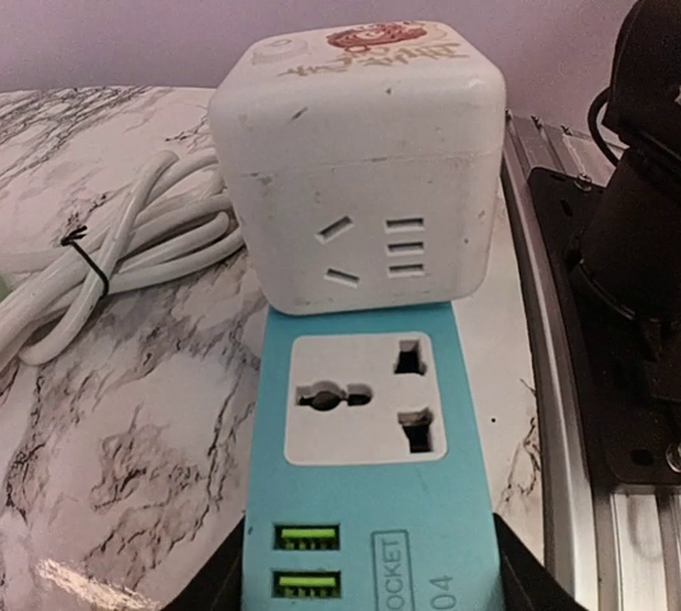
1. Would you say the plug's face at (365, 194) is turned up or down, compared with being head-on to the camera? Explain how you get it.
Normal (right, down, forward): [0.01, 0.65, -0.76]
Result: down
